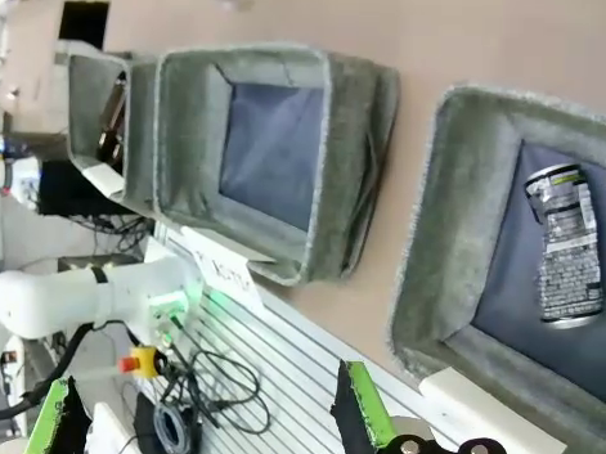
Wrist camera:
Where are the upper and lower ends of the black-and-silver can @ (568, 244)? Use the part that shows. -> (556, 165) and (574, 324)
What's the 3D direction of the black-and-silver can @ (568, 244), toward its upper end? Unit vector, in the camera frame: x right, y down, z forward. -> x=-0.14, y=-0.99, z=0.06
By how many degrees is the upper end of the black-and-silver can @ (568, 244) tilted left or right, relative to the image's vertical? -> 6° left.
